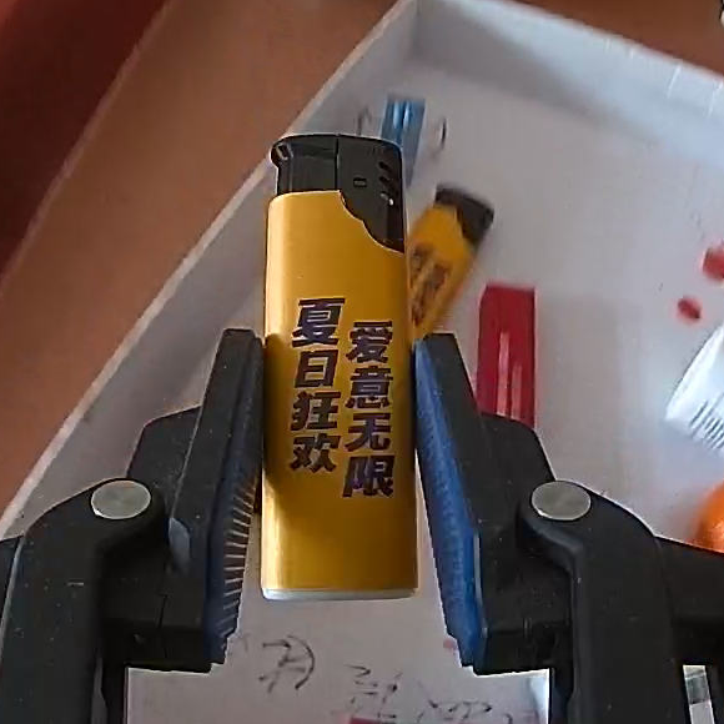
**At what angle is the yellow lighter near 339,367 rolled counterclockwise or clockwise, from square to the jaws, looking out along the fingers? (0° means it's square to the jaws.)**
Counterclockwise by 3 degrees

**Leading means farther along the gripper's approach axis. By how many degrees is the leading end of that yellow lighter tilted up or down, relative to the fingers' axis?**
Up by 47 degrees

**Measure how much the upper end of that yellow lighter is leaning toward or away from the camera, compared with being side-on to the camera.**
Away by 15 degrees

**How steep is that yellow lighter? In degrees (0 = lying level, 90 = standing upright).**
16 degrees

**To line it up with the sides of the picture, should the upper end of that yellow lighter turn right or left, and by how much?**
Turn it right by 2 degrees

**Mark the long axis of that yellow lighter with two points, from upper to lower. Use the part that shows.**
330,134 and 348,599

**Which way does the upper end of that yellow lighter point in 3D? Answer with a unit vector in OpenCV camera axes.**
[-0.05, -0.97, 0.24]

